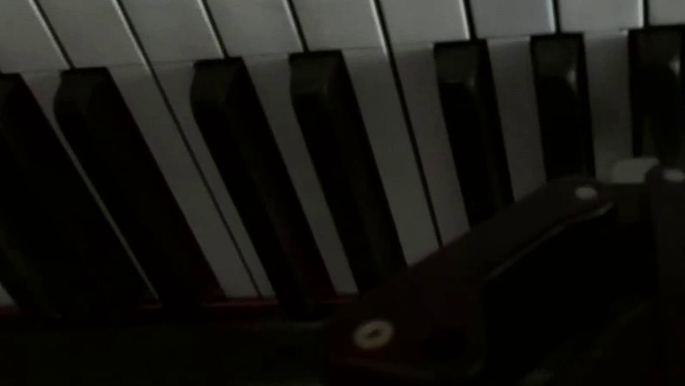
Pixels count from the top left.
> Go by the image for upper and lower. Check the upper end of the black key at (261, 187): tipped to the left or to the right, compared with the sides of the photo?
to the left
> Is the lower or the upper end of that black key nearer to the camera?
the upper end
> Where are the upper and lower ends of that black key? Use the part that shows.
(208, 59) and (313, 315)
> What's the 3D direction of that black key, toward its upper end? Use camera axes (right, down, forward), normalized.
x=-0.27, y=-0.78, z=-0.57
